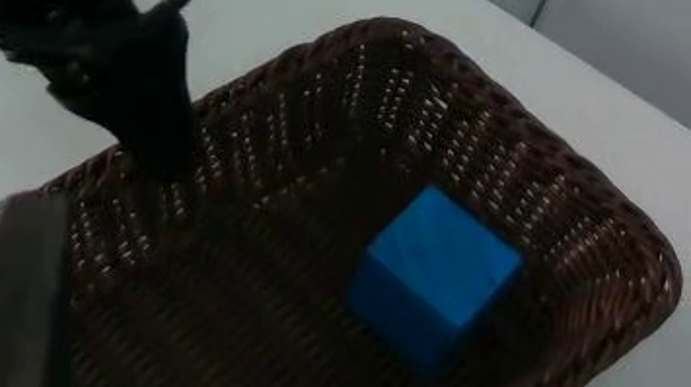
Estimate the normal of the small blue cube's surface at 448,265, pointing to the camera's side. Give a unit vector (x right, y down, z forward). (0.21, -0.52, -0.83)
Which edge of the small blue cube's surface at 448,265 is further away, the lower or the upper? Upper.
